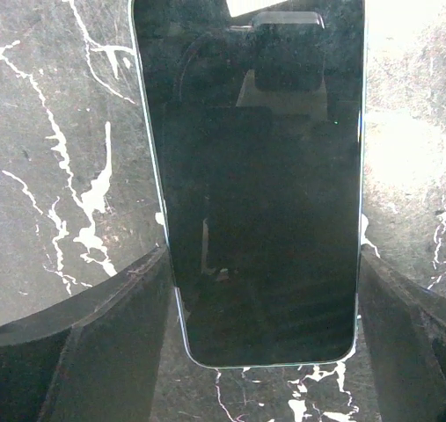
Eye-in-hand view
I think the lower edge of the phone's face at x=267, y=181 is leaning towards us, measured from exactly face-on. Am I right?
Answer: No
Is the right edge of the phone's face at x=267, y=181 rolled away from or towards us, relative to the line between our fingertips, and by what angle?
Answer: 0°
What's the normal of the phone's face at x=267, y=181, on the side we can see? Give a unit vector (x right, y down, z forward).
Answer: (-0.12, 0.31, -0.94)
